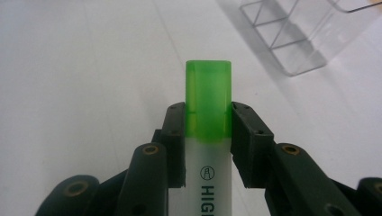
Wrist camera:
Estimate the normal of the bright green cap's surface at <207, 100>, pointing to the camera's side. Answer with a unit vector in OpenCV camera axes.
(-0.01, -0.04, -1.00)
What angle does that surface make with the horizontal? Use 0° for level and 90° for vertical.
23°
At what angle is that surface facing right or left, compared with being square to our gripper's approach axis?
1° left
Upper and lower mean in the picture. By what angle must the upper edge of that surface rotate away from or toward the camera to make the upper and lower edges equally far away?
turn it 4° toward the camera
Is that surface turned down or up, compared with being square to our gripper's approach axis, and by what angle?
20° up
